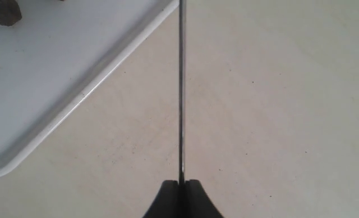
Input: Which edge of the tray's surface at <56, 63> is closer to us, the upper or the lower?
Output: The lower edge
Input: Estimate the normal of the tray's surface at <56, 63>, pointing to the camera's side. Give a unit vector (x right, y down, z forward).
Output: x=0.01, y=-0.11, z=-0.99
